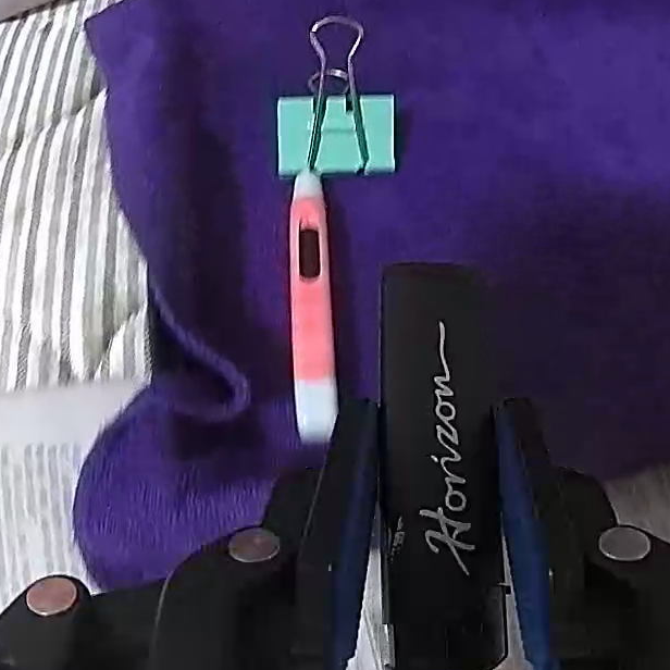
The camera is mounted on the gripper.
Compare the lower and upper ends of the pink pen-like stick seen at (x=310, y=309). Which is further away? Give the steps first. Ends: upper (x=306, y=175); lower (x=318, y=443)
Axis, lower to upper (right, down, forward): [-0.06, -0.91, 0.41]
Result: upper
